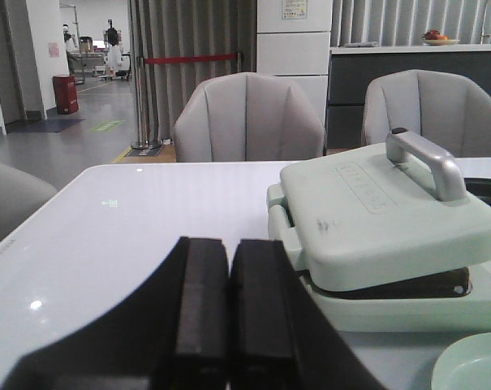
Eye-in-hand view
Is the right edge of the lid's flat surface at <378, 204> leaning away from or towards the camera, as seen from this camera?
Towards.
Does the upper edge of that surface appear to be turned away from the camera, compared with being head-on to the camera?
Yes.
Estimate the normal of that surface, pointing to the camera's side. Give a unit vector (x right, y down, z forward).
[-0.25, -0.88, -0.41]
